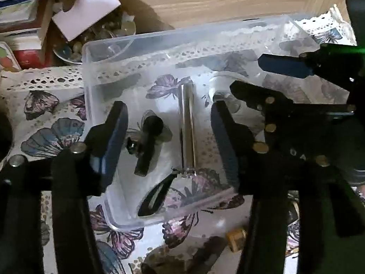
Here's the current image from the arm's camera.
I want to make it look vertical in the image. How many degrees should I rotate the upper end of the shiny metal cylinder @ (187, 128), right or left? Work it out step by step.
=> Ends: upper (184, 82); lower (189, 174)
Result: turn it 3° right
